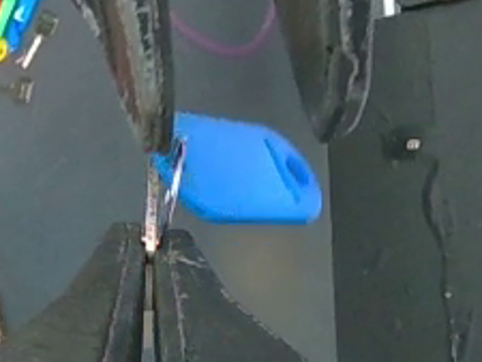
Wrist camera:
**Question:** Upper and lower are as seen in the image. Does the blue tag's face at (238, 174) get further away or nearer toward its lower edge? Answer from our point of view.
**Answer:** nearer

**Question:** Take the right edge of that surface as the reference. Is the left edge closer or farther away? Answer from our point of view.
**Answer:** closer

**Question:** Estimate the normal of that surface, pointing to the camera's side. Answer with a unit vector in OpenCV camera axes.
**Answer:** (0.52, -0.45, -0.72)

